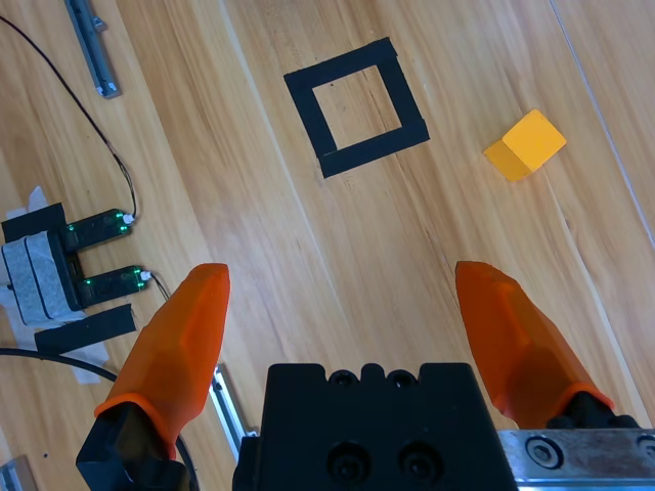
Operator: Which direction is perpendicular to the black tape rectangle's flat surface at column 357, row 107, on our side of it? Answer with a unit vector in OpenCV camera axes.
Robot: [0.01, -0.06, -1.00]
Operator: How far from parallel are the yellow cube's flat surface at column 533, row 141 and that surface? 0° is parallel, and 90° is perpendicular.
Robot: 1 degree
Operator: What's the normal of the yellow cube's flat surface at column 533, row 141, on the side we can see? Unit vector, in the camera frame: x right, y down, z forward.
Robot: [0.00, -0.06, -1.00]
